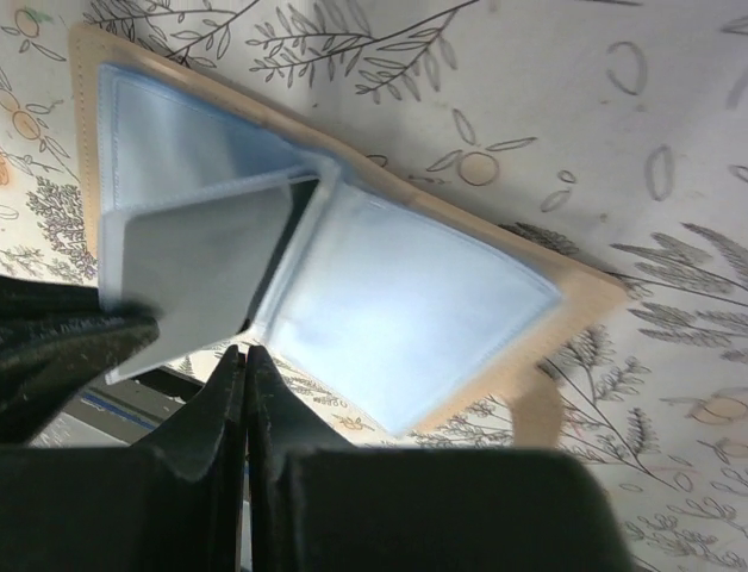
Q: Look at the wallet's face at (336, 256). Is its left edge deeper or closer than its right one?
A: Deeper.
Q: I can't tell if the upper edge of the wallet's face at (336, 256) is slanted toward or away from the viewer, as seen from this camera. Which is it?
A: Toward.
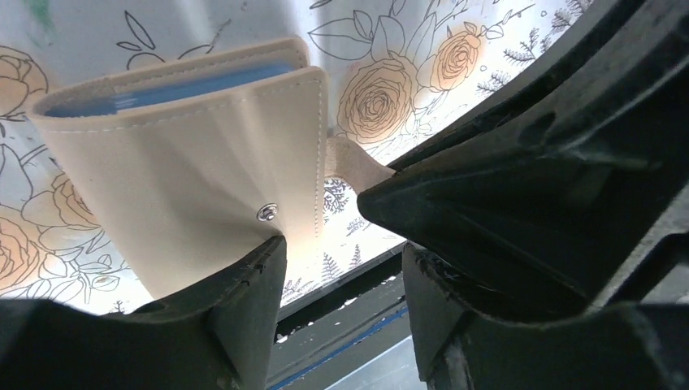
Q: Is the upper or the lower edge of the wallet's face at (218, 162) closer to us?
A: Upper.
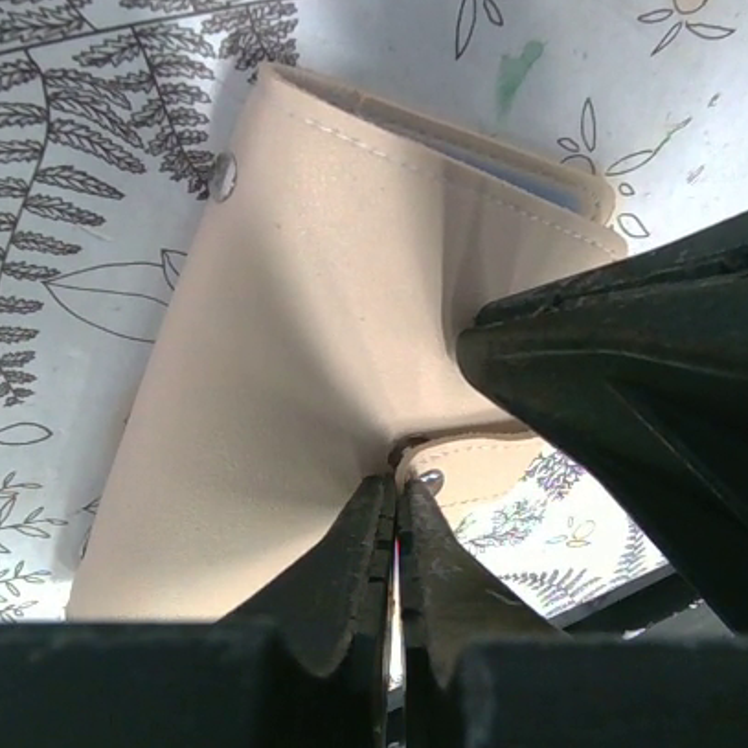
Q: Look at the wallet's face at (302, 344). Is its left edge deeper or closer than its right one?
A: Closer.
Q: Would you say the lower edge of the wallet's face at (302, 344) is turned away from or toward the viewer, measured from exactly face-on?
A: Away.
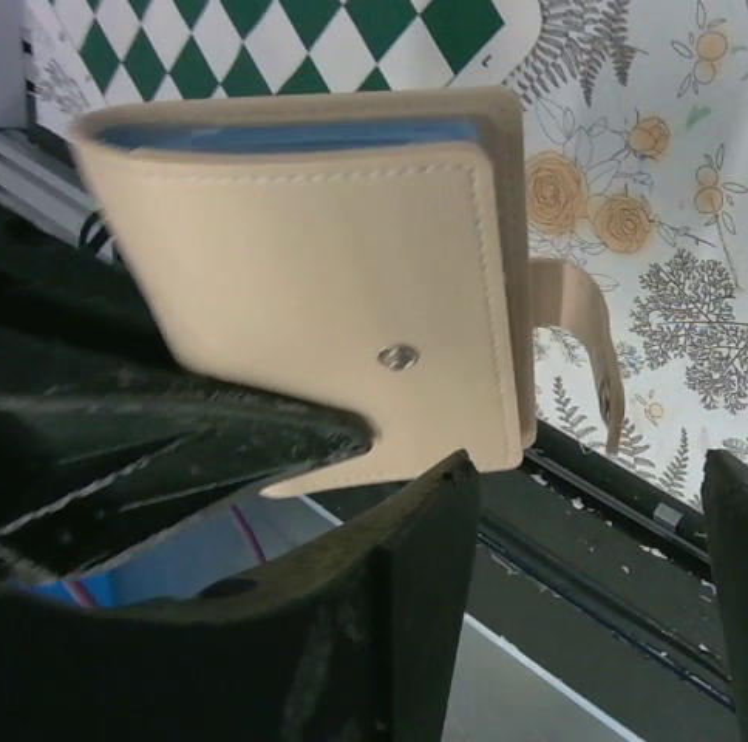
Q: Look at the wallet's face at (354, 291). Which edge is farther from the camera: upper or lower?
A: Lower.
